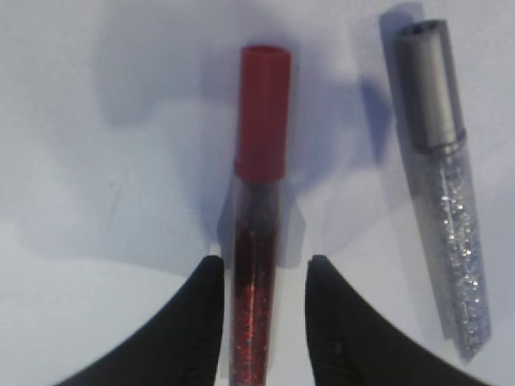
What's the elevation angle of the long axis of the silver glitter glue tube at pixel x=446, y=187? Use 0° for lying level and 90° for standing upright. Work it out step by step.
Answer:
Ends: upper x=415, y=23; lower x=480, y=363
Axis, lower to upper (right, down, forward): x=-0.37, y=-0.79, z=-0.48
Up: x=0.11, y=0.50, z=-0.86
Result: 2°
